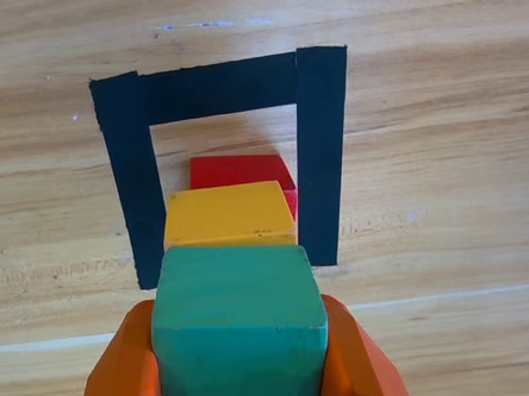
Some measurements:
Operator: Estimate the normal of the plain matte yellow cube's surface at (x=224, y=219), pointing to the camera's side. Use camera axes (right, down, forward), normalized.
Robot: x=-0.06, y=-0.90, z=-0.44
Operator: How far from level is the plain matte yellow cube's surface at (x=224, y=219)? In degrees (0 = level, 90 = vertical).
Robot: 89 degrees
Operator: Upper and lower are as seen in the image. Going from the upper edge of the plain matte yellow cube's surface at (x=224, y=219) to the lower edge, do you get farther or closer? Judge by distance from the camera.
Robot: Closer
